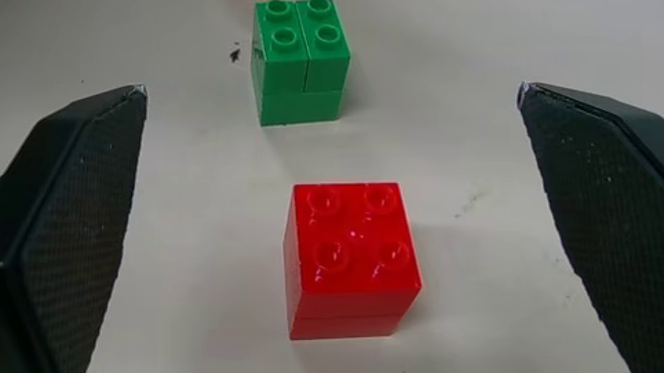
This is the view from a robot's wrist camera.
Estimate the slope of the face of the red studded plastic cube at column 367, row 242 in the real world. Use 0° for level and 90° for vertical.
3 deg
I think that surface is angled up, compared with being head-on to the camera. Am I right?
Yes
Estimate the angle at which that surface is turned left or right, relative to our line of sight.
13 deg right
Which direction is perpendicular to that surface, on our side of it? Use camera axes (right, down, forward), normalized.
[0.16, -0.44, -0.88]
